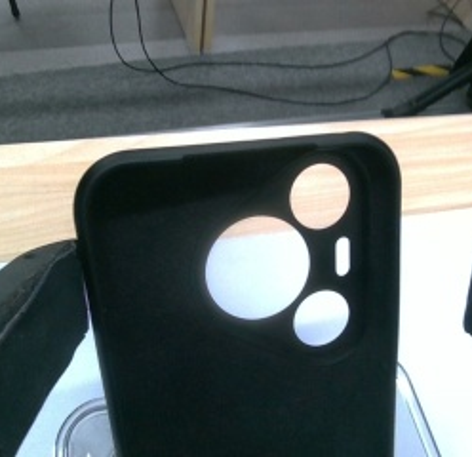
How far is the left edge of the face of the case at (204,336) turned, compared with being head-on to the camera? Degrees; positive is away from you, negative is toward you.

-1

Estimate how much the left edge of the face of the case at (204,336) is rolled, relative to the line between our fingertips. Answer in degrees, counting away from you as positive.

-5

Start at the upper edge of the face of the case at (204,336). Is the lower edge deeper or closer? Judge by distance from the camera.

Deeper

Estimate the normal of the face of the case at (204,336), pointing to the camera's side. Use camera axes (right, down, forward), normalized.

x=0.09, y=0.25, z=-0.96

